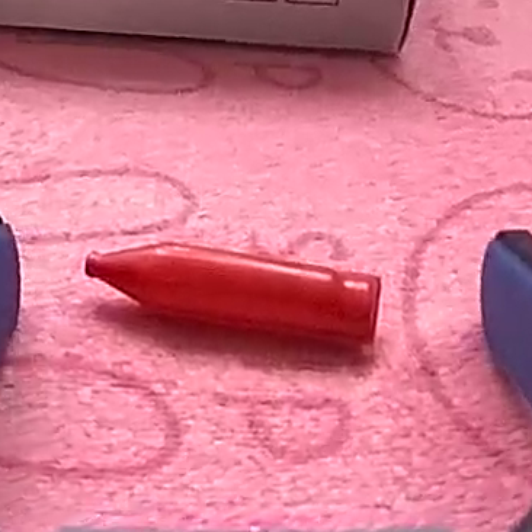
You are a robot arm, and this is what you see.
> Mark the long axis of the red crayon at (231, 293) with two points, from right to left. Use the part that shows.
(378, 317) and (84, 264)
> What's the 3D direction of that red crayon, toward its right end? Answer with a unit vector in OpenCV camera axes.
(0.98, 0.17, -0.08)
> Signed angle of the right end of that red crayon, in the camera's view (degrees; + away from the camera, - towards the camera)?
-6
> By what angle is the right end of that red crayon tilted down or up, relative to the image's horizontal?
down by 10 deg
